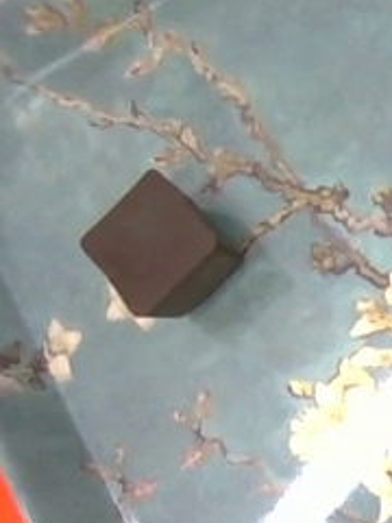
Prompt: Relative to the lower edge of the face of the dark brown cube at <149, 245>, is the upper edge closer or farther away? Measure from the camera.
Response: Farther away

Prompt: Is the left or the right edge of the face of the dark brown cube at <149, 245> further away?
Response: Left

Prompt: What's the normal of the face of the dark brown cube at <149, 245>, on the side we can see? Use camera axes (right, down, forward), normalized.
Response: x=-0.58, y=-0.21, z=-0.79

